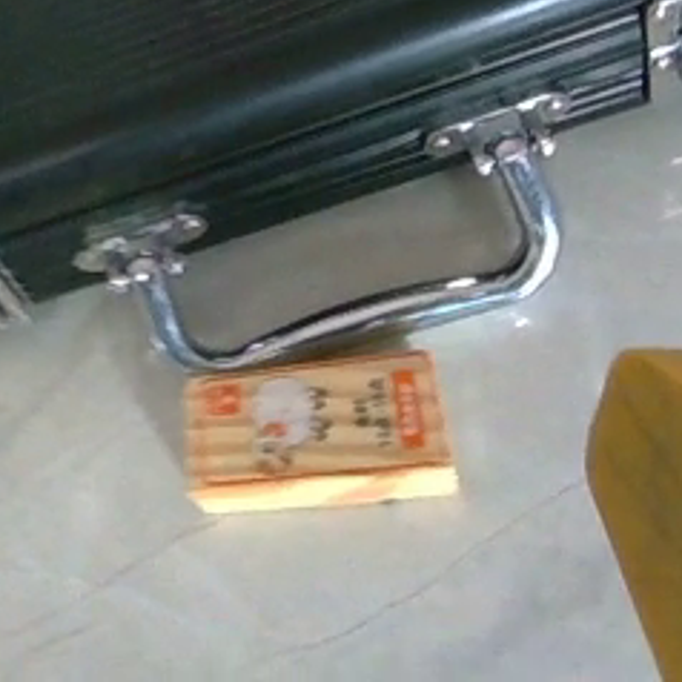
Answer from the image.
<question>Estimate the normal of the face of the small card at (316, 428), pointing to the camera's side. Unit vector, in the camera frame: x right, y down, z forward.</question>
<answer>x=-0.19, y=-0.41, z=-0.89</answer>
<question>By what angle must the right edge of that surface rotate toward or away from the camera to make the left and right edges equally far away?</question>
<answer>turn it 13 degrees away from the camera</answer>
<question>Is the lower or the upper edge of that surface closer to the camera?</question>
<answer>lower</answer>
